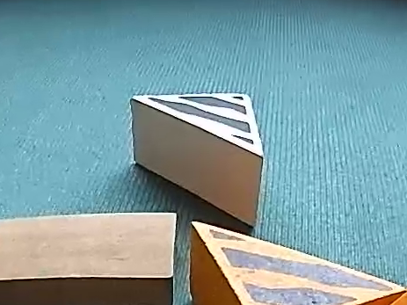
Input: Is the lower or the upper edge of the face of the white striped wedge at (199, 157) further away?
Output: Lower
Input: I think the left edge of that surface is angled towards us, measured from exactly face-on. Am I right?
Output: No
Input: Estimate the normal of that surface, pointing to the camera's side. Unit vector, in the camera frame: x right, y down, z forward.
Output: x=-0.67, y=0.39, z=-0.64
